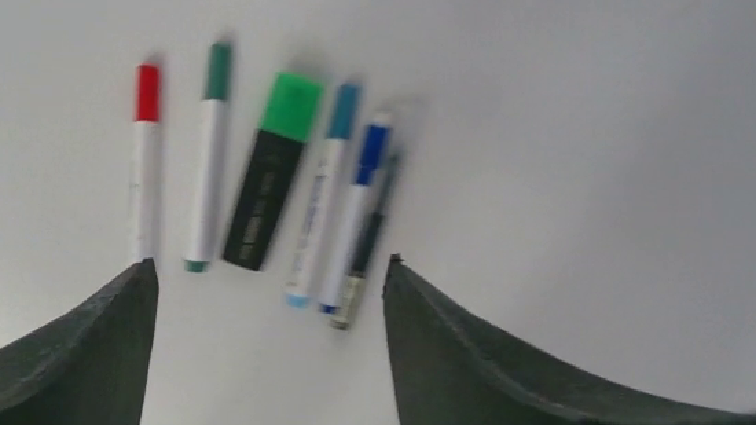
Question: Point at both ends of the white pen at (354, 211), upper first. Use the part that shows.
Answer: (385, 108) and (324, 313)

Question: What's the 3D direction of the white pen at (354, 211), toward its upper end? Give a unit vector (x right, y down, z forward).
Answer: x=0.28, y=-0.96, z=0.02

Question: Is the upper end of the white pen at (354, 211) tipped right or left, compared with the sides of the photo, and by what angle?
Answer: 17 degrees right

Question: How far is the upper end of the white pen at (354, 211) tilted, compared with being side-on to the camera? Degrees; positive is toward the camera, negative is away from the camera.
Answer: -1

